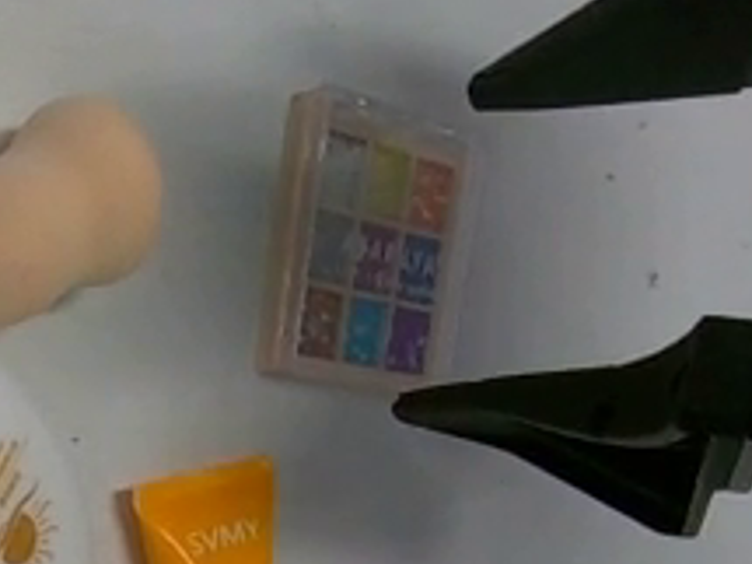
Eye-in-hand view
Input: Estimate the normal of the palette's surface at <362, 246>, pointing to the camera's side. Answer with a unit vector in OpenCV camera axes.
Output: (0.80, -0.04, -0.60)
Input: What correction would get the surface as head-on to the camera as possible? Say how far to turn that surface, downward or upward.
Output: Turn it downward by 5 deg
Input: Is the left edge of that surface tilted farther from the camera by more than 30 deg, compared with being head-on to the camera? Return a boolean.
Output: False
